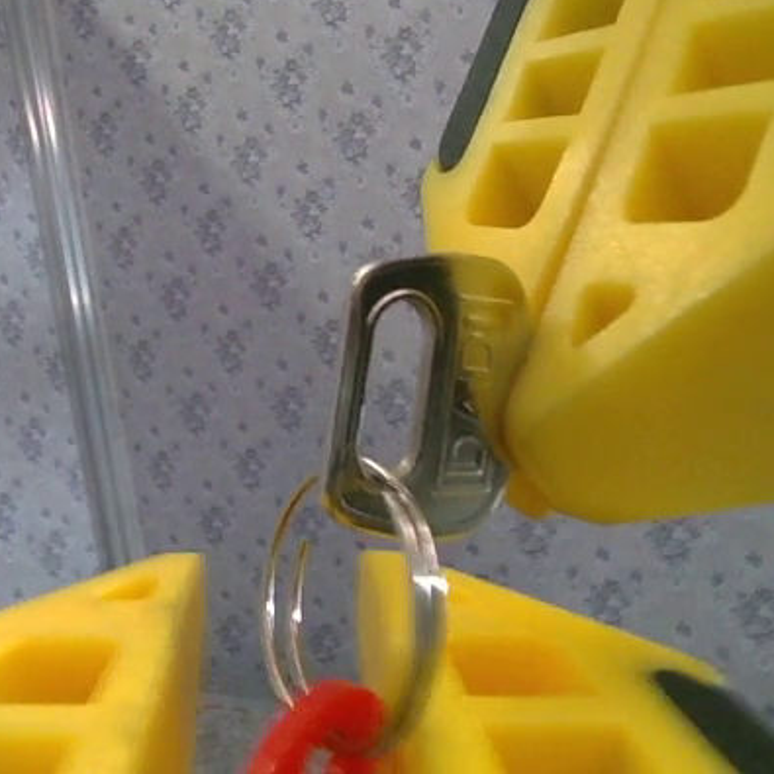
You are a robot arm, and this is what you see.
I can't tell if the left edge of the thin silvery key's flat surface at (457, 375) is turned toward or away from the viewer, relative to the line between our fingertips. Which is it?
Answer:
toward
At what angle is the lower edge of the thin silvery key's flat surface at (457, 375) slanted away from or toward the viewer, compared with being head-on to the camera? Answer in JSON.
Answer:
{"direction": "away", "degrees": 12}
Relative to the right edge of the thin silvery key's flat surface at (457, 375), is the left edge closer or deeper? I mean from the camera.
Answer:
closer
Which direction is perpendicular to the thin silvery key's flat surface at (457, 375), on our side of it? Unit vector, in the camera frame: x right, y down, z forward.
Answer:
[0.51, 0.19, -0.84]
